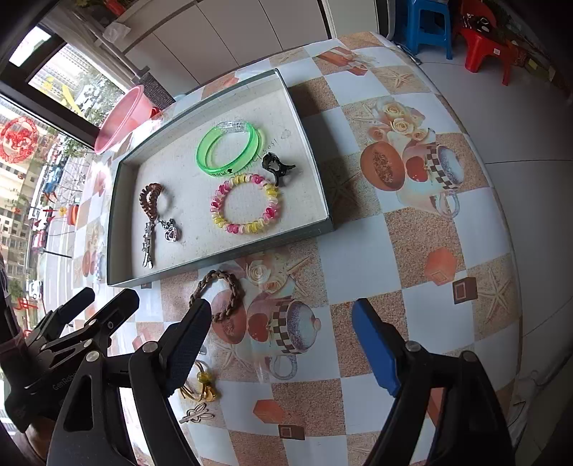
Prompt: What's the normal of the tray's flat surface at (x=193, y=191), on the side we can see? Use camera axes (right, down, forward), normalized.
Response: (-0.28, -0.24, -0.93)

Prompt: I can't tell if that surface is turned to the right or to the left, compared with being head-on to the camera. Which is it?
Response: left

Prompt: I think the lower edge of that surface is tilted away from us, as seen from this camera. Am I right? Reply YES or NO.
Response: NO

